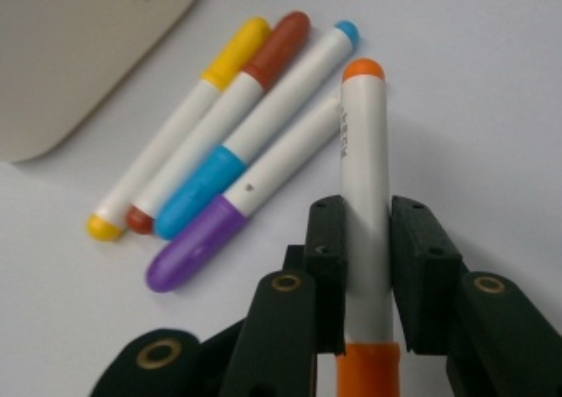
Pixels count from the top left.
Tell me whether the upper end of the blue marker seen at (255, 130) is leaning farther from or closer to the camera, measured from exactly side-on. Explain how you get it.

Ends: upper (353, 26); lower (158, 235)
Axis, lower to upper (right, down, forward): (0.64, -0.75, 0.14)
Result: farther

